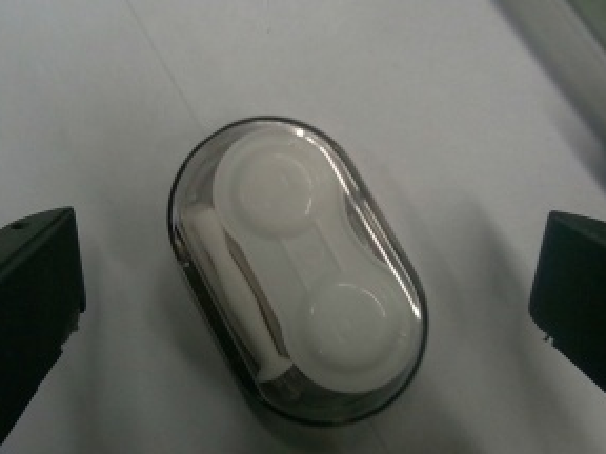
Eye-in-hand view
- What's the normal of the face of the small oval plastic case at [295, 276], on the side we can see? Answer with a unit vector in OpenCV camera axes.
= (-0.02, -0.05, -1.00)
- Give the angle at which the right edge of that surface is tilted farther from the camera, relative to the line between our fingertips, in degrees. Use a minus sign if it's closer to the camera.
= -6
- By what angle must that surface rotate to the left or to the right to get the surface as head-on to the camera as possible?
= Turn it 2 degrees to the right.
